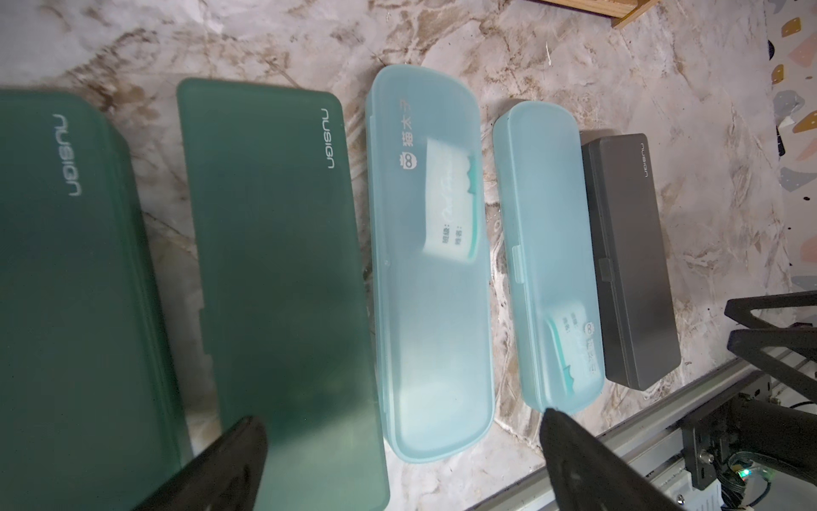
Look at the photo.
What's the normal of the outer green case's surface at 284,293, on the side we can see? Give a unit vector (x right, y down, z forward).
[0.43, -0.07, -0.90]
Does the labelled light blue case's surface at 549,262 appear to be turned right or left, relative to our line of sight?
right
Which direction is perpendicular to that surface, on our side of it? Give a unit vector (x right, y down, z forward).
[0.39, -0.07, -0.92]
